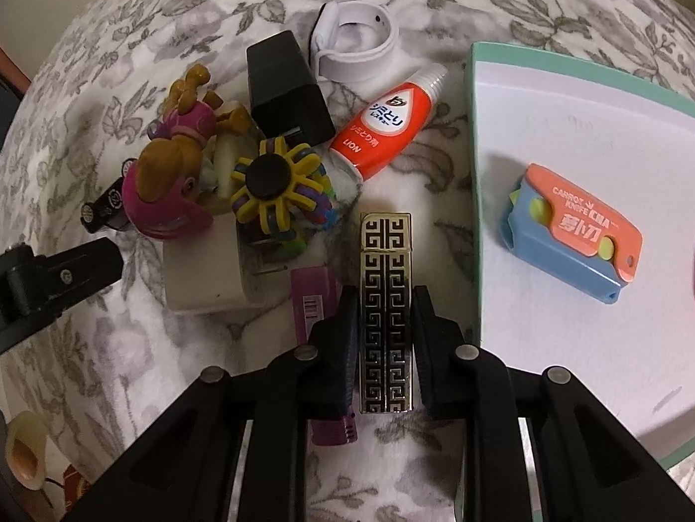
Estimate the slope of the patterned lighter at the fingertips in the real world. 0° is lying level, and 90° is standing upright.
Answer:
3 degrees
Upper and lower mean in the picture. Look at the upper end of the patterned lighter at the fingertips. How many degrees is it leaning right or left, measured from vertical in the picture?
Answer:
0 degrees
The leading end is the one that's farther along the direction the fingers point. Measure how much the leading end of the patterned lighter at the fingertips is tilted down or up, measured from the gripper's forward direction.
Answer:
57 degrees up
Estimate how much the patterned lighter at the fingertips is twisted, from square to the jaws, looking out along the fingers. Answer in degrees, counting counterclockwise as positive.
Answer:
0
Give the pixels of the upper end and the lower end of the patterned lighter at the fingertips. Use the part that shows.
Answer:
(384, 213) and (385, 412)
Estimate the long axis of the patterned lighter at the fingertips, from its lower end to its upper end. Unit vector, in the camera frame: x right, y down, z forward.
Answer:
(0.02, -0.98, 0.17)
